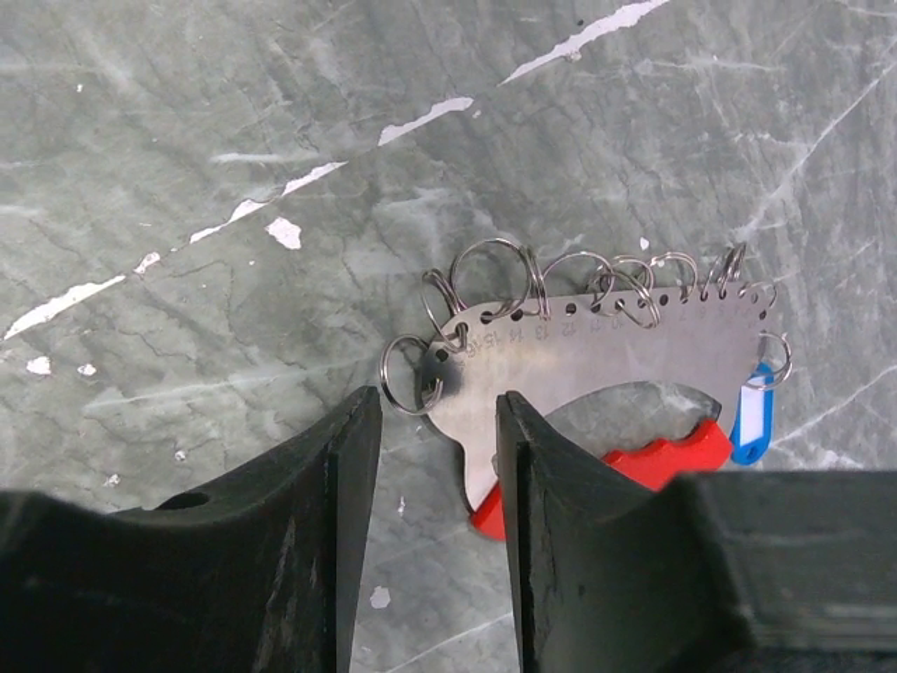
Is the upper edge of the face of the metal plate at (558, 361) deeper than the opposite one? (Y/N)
N
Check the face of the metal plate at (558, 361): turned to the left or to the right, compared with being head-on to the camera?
To the right.
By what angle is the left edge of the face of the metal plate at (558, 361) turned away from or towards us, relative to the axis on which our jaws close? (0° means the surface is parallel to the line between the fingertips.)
25 deg towards us.
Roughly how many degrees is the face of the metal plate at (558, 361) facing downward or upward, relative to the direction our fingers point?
38 deg upward.
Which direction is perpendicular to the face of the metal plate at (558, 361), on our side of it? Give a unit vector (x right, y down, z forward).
(0.40, 0.20, -0.89)
